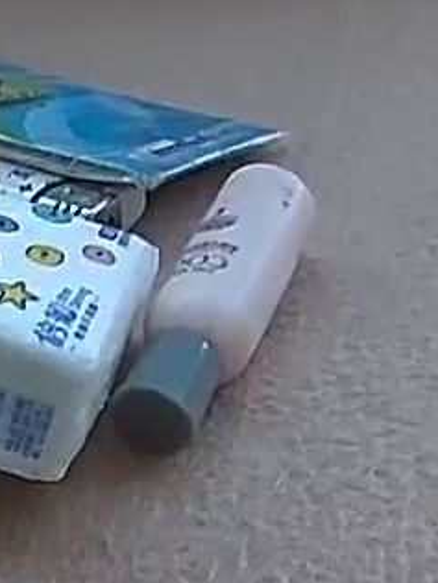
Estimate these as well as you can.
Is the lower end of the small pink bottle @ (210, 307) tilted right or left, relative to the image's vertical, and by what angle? left by 26°
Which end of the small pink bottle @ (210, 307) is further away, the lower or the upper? upper
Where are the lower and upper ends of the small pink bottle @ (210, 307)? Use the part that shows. (141, 450) and (279, 165)
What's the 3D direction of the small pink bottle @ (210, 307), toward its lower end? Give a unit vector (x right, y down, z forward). [-0.31, 0.64, -0.70]
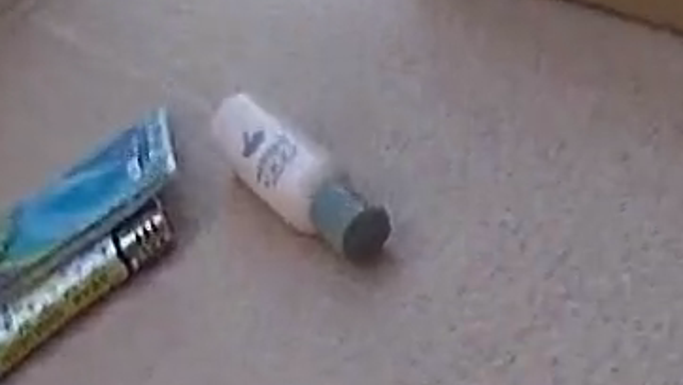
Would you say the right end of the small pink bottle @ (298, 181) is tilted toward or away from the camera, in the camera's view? toward
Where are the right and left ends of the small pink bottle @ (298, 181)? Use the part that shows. (381, 255) and (216, 107)
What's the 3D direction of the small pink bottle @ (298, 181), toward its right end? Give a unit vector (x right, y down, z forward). [0.56, 0.47, -0.68]
